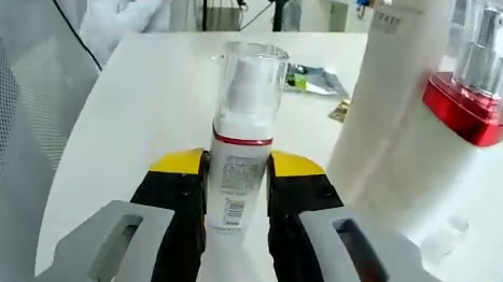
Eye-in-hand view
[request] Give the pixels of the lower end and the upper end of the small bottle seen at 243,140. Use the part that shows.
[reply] 222,233 and 261,44
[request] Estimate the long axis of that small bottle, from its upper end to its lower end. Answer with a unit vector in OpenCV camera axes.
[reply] x=-0.18, y=0.89, z=0.42
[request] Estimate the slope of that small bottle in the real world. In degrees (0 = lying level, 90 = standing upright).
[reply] 74 deg
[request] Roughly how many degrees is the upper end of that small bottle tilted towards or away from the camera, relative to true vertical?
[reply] 15 deg away
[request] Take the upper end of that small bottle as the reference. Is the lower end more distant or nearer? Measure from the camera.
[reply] more distant
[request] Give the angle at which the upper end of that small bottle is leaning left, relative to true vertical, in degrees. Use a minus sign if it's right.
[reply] -5
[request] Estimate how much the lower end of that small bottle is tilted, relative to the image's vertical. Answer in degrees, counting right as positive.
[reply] -11
